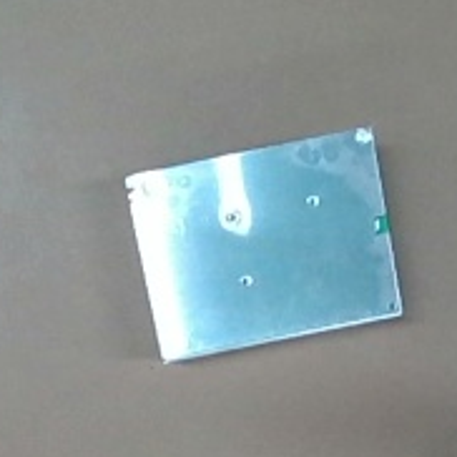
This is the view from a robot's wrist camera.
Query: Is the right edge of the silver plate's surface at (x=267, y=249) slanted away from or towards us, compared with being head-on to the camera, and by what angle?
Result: away from us by 3 degrees
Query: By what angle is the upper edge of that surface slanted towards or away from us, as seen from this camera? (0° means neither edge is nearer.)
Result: away from us by 2 degrees
